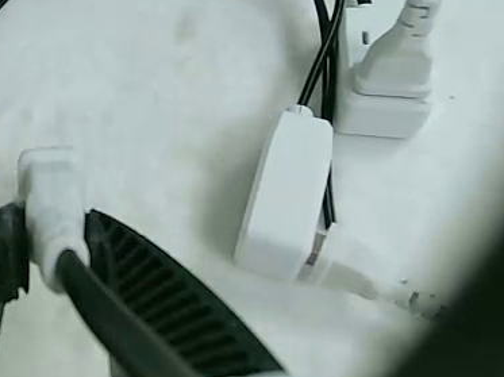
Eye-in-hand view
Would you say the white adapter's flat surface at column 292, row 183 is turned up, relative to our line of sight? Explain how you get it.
Normal (right, down, forward): x=0.14, y=-0.39, z=-0.91
Result: Yes
